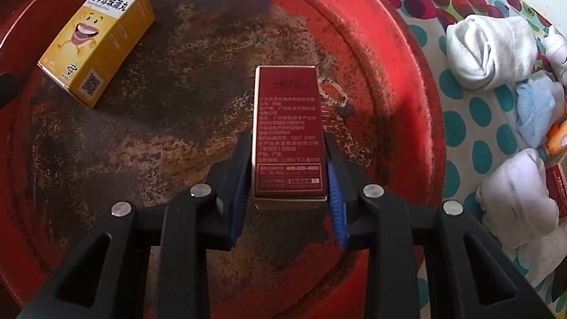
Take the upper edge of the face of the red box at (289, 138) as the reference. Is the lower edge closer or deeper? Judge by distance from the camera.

closer

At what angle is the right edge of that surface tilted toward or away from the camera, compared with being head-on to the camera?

3° toward the camera

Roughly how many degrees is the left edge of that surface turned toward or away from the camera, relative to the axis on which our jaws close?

4° away from the camera

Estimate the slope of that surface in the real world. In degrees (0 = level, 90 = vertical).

8°

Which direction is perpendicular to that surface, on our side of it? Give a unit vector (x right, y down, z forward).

(-0.07, -0.31, -0.95)

